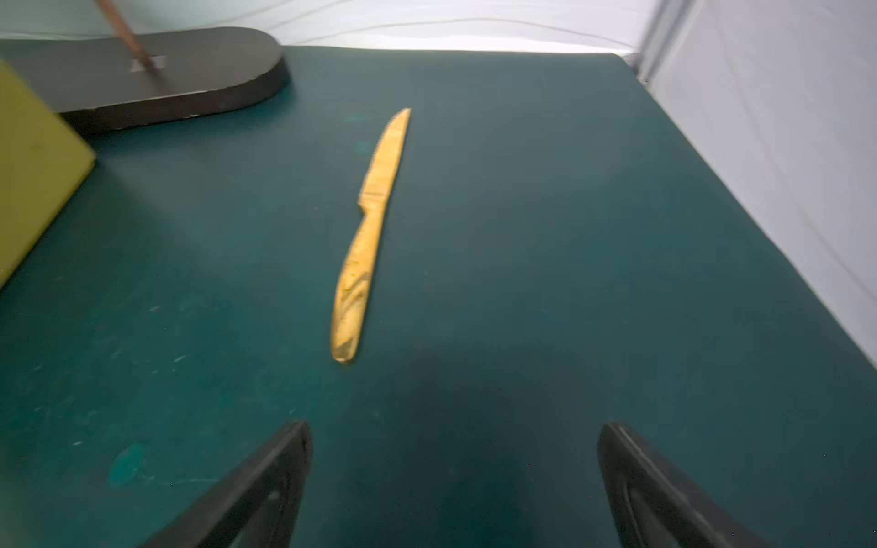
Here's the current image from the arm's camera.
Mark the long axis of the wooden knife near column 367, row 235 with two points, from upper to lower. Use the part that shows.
column 400, row 105 and column 335, row 361

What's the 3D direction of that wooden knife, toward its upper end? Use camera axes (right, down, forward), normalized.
[0.07, -0.82, 0.57]

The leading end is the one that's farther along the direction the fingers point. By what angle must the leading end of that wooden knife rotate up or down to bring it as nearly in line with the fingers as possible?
Turn it 28 deg down.

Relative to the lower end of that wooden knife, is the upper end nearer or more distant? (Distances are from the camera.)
More distant.

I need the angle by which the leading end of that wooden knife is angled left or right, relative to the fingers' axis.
3 deg right.

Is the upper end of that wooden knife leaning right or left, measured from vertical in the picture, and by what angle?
14 deg right.

